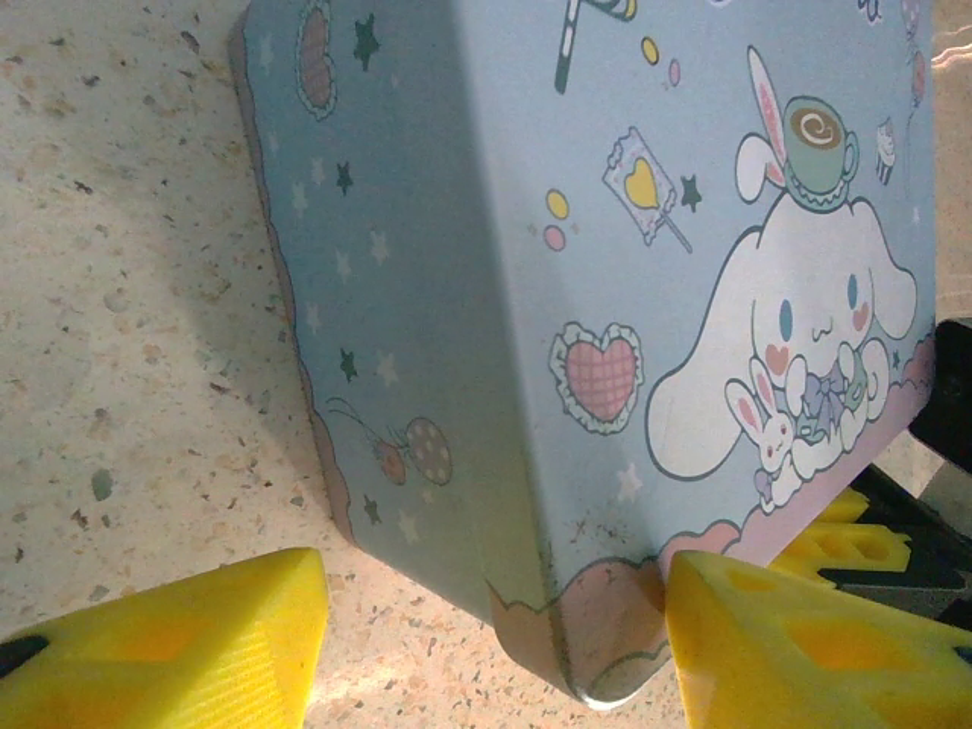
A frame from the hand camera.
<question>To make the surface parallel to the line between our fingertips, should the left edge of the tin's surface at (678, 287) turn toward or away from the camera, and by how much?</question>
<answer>turn it 39° away from the camera</answer>
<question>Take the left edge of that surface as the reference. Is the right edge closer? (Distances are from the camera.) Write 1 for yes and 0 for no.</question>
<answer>0</answer>
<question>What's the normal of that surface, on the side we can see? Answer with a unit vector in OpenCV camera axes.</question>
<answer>x=0.61, y=0.05, z=-0.79</answer>
